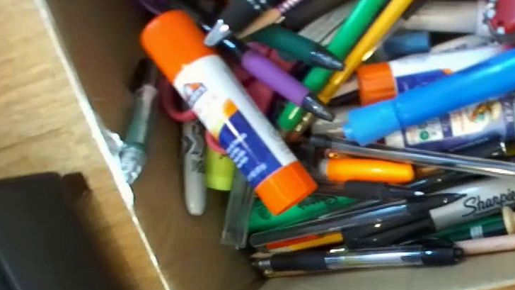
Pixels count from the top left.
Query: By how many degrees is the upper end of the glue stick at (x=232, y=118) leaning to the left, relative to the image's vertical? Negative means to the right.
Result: 38
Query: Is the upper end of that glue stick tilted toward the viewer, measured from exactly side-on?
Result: no
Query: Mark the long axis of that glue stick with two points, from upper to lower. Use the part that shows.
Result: (x=154, y=18) and (x=297, y=202)
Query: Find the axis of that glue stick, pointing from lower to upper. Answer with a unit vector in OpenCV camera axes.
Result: x=-0.58, y=-0.78, z=0.22
